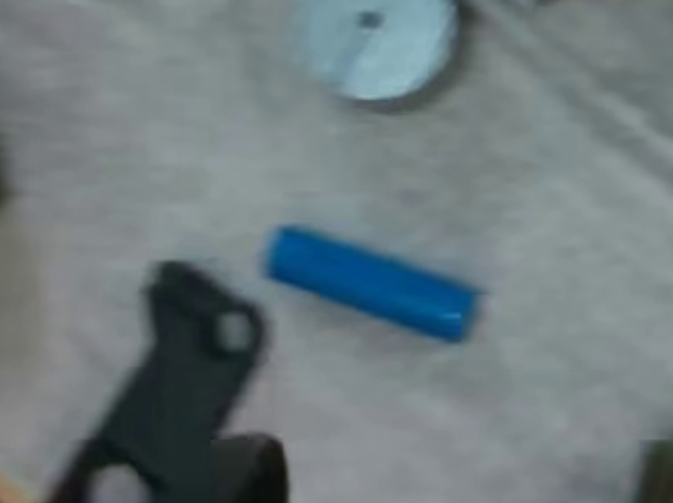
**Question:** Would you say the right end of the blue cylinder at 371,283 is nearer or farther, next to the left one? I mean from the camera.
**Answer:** Nearer

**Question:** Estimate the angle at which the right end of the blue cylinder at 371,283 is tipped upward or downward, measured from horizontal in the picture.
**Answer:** 21 deg downward

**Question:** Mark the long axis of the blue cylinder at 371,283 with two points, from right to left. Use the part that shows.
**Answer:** 471,322 and 270,244

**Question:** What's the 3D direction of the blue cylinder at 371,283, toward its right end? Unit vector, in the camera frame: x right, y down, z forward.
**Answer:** x=0.90, y=0.35, z=-0.27

